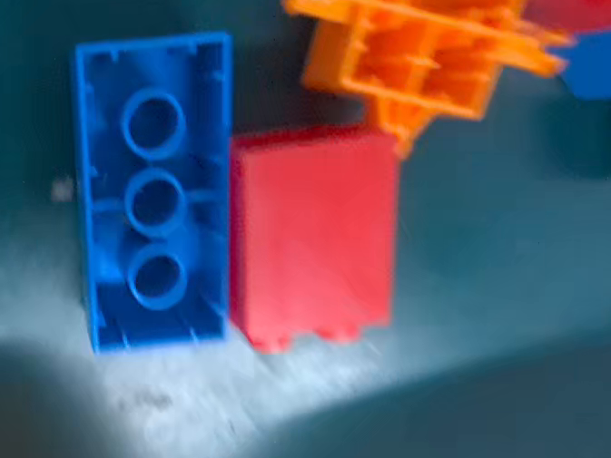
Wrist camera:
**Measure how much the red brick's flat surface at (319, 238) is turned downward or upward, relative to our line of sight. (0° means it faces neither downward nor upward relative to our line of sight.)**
13° down

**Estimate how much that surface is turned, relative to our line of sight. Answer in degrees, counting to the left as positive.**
-26

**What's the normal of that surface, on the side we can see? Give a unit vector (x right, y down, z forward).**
[0.42, 0.18, -0.89]

